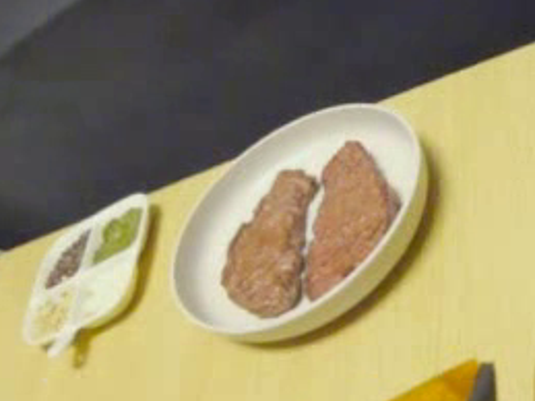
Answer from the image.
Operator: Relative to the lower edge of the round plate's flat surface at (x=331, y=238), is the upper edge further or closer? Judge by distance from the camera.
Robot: Further
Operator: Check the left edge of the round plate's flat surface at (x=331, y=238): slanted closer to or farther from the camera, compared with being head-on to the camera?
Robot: Farther
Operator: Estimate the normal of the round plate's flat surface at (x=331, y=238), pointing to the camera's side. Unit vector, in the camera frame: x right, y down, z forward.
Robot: x=-0.62, y=-0.60, z=-0.50
